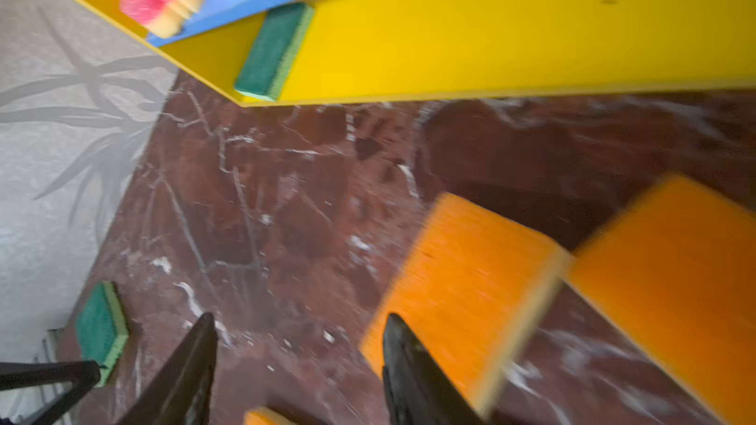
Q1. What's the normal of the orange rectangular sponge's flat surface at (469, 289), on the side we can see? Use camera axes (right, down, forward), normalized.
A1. [-0.55, -0.33, -0.77]

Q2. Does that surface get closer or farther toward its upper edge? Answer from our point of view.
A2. Farther.

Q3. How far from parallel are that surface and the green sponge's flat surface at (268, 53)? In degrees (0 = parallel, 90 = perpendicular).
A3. 13°.

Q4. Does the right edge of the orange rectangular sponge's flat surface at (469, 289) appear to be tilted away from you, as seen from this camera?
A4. Nope.

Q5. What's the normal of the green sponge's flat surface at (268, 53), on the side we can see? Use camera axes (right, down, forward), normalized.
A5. [-0.42, -0.19, -0.89]

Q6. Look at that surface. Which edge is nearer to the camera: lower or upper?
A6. Lower.

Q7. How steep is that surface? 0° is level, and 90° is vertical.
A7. 1°.

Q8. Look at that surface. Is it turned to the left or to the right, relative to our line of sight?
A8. Left.

